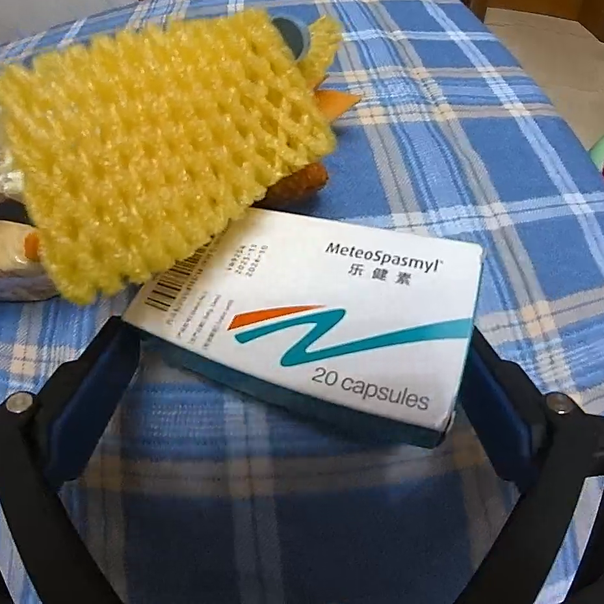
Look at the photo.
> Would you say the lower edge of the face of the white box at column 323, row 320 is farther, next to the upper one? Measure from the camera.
No
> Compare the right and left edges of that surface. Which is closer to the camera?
Right
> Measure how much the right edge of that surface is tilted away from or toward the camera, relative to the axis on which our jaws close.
12° toward
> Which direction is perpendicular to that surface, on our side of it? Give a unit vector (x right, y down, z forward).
(-0.18, -0.46, -0.87)
